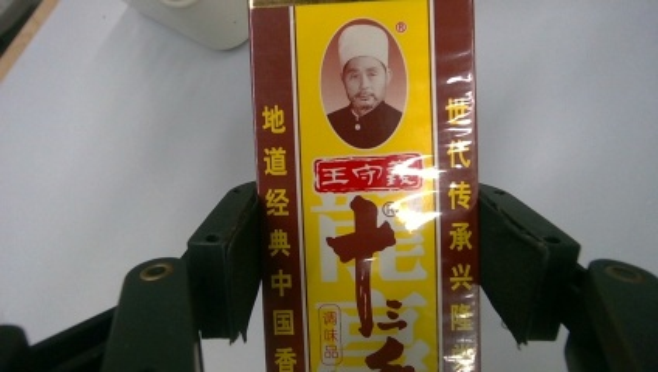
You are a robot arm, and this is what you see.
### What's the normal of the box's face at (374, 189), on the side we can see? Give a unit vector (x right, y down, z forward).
x=-0.03, y=0.04, z=-1.00

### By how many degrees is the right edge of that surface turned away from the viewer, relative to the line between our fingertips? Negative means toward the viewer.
-2

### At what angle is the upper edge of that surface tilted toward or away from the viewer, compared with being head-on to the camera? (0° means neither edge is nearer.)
Toward by 3°.

